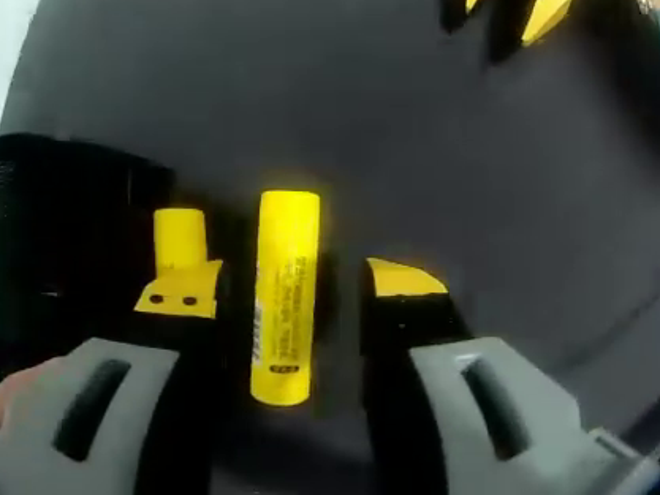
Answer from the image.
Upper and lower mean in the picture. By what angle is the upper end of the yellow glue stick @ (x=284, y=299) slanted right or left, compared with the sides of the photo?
4 degrees right.
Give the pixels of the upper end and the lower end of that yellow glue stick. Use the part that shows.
(x=291, y=191) and (x=277, y=405)
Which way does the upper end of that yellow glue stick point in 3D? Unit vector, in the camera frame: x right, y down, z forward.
[0.04, -1.00, -0.03]
